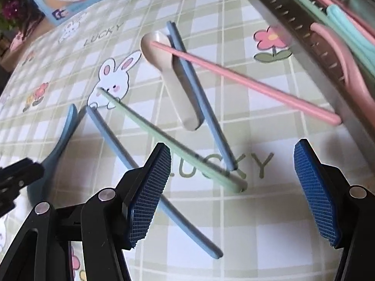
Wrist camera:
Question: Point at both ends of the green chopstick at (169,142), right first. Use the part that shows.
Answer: (244,190) and (98,88)

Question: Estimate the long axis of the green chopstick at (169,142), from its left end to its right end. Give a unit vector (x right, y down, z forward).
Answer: [0.70, 0.44, -0.57]

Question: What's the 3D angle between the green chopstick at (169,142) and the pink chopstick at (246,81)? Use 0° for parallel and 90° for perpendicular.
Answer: 4 degrees

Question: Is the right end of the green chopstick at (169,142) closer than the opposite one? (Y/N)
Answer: Y

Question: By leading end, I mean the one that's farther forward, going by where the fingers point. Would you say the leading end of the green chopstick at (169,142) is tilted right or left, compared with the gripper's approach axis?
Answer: left

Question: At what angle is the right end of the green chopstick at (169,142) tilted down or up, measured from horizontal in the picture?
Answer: down by 35 degrees

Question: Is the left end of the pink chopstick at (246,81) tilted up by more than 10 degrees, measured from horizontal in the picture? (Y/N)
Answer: Y

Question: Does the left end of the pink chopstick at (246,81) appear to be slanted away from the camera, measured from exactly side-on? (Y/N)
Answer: Y

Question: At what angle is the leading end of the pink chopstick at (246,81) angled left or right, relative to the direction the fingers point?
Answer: left by 55 degrees

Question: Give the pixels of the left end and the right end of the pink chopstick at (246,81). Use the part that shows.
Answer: (151,42) and (341,122)

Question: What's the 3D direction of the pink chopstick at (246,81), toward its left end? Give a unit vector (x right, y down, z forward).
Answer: [-0.71, -0.47, 0.52]

